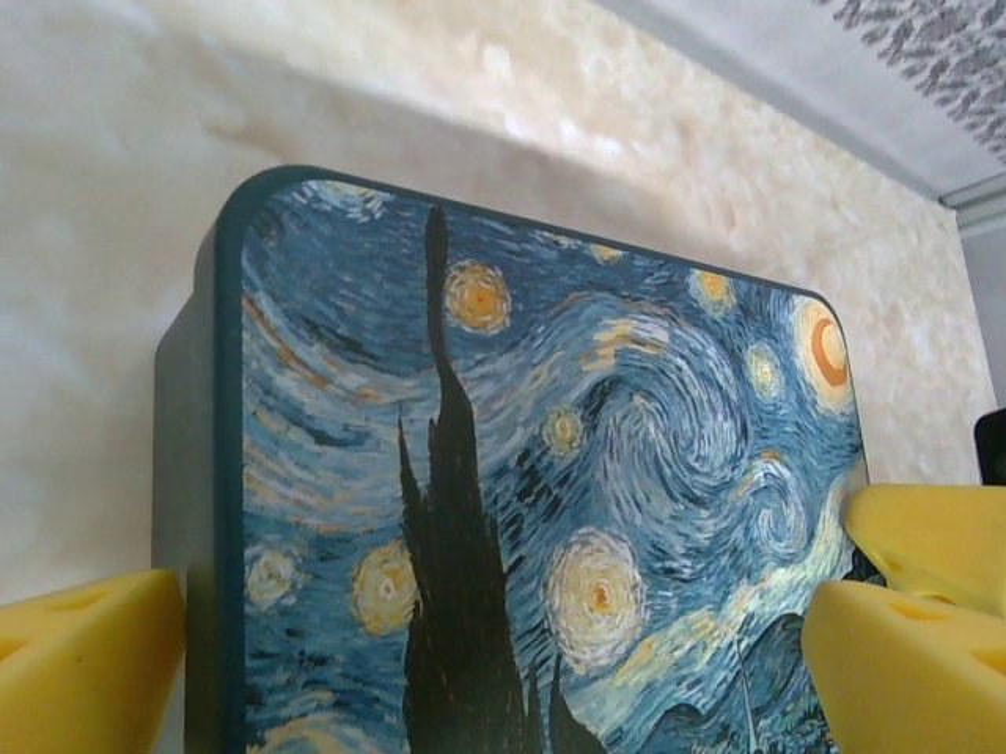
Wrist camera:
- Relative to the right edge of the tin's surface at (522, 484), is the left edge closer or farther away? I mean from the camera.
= closer
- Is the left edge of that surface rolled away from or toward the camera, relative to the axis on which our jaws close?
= toward
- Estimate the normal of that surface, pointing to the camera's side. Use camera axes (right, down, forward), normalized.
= x=0.58, y=-0.18, z=-0.79
